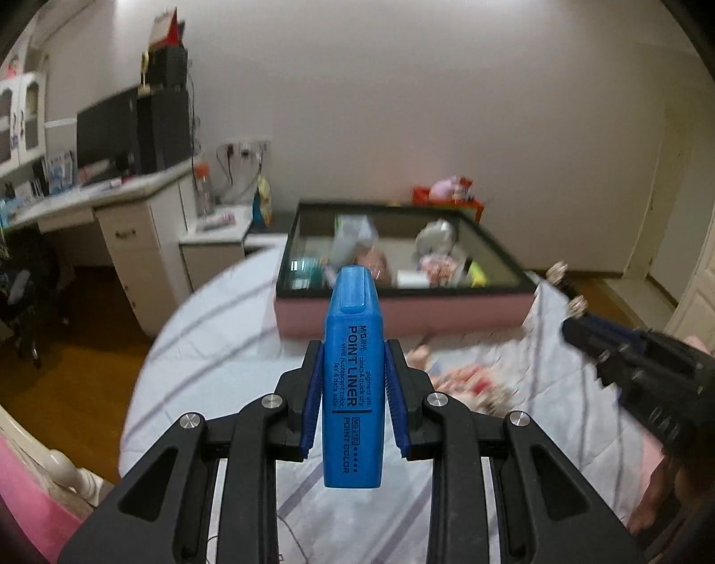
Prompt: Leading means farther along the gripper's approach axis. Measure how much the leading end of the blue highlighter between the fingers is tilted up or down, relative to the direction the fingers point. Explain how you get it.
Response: Ends: upper x=355, y=264; lower x=353, y=489
Axis, lower to upper (right, down, forward): [0.00, -0.87, 0.49]
Fingers: [-0.03, -0.28, 0.96]
Result: 44 deg up

